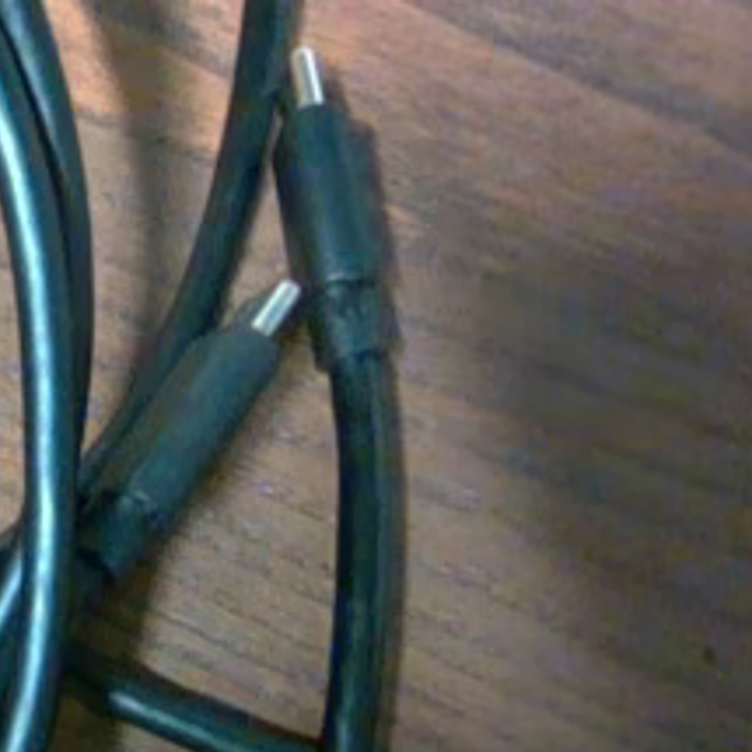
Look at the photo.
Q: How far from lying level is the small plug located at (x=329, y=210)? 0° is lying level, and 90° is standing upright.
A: 0°
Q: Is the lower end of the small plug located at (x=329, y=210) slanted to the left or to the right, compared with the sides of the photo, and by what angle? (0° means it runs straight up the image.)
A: 11° to the right
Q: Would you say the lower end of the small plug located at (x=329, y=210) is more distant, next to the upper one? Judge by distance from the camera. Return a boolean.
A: false
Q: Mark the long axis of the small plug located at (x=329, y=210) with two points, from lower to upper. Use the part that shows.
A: (x=358, y=362) and (x=297, y=51)
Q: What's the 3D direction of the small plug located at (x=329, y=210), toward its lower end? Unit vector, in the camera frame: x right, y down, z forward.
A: x=0.20, y=0.93, z=-0.31
